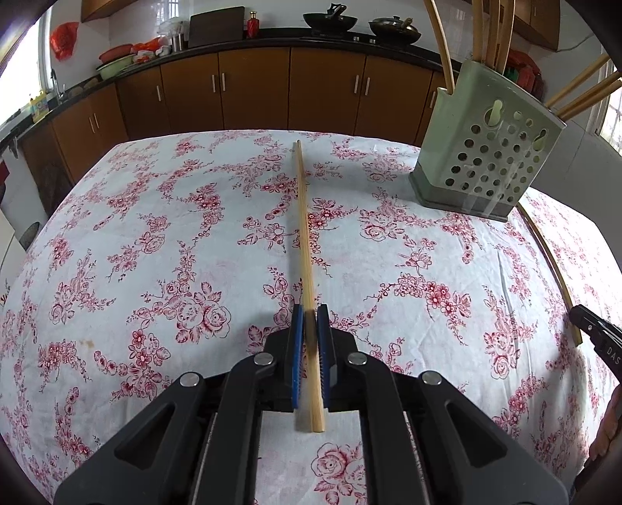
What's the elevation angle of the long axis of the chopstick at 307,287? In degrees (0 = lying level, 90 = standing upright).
0 degrees

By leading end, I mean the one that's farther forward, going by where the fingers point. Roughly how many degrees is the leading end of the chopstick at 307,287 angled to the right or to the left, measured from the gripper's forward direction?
left by 4 degrees

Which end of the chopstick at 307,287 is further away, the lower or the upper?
upper

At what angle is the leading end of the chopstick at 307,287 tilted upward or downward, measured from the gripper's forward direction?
up by 37 degrees

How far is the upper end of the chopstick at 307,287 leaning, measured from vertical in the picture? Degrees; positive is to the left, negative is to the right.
4

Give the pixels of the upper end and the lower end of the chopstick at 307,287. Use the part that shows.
298,140 and 318,432

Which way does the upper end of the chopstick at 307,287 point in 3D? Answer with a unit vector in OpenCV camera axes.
(-0.06, -0.79, 0.61)

